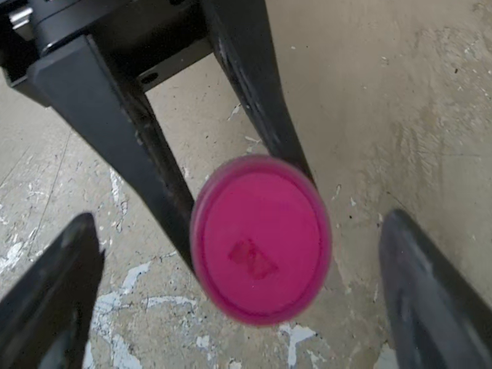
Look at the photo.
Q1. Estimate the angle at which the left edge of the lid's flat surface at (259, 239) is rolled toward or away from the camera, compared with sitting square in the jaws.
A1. 0 degrees

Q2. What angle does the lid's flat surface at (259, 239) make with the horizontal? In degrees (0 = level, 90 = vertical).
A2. 11 degrees

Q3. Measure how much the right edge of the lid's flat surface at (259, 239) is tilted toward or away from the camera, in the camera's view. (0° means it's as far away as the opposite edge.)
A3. Away by 3 degrees

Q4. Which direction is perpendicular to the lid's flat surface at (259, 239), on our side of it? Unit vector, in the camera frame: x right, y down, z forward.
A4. x=0.02, y=0.03, z=-1.00

